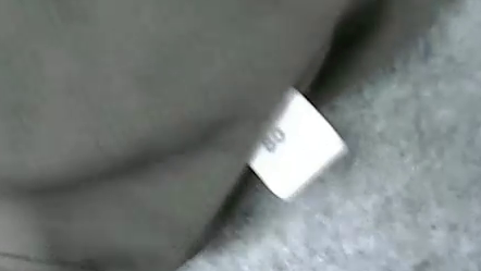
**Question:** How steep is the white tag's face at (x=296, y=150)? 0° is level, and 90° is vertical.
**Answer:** 19 deg

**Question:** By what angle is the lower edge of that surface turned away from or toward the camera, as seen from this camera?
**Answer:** Away by 6 deg

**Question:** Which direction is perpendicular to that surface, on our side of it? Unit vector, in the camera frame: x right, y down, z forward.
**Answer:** (-0.17, 0.08, -0.98)

